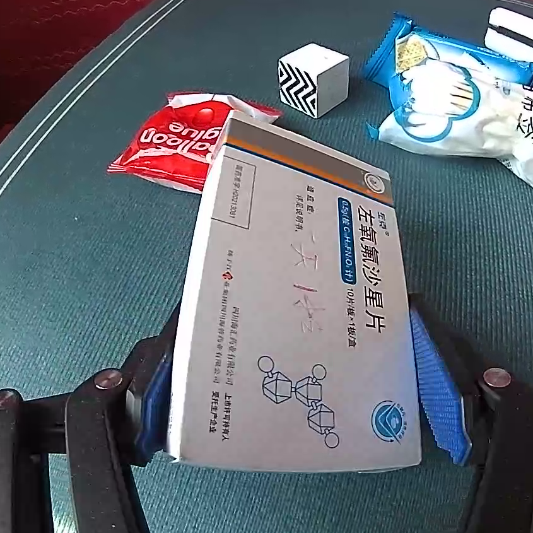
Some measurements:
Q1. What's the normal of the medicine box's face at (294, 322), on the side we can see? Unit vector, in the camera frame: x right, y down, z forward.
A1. x=0.36, y=-0.42, z=-0.83

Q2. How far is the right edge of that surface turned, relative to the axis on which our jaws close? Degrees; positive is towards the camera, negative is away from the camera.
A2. -25

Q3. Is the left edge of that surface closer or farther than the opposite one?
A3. closer

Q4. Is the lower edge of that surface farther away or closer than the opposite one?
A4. closer

